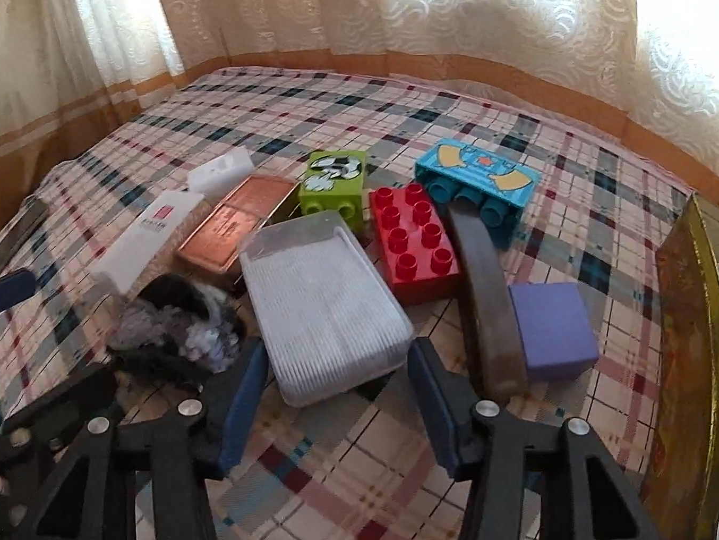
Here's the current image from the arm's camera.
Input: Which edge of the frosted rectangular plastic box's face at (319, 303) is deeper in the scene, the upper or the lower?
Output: Upper
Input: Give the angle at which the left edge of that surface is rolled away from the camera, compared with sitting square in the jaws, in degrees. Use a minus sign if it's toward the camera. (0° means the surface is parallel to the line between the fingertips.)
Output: 5
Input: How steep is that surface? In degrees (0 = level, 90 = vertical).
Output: 3 deg
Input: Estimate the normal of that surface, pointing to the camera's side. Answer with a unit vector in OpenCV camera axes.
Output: [-0.04, -0.64, -0.77]
